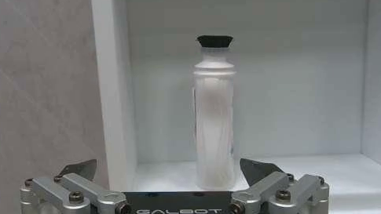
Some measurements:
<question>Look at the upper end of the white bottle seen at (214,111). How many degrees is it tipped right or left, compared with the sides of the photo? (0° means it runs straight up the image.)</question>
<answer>0 degrees.</answer>
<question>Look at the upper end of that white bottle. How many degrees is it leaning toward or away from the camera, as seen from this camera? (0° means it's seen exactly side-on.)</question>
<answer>10 degrees toward the camera.</answer>
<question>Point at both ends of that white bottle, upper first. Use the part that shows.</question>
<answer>(214,35) and (215,190)</answer>
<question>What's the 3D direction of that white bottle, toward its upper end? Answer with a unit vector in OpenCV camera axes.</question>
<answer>(-0.01, -0.99, -0.14)</answer>
